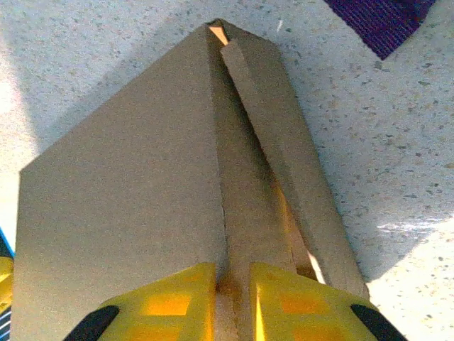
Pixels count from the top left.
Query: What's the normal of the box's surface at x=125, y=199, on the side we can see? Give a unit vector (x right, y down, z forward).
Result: (-0.65, -0.11, -0.75)
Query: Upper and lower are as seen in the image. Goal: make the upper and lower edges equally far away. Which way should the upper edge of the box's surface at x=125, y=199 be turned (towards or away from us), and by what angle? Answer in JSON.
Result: {"turn": "towards", "degrees": 6}
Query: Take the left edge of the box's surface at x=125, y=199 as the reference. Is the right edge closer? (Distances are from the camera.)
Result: Yes.
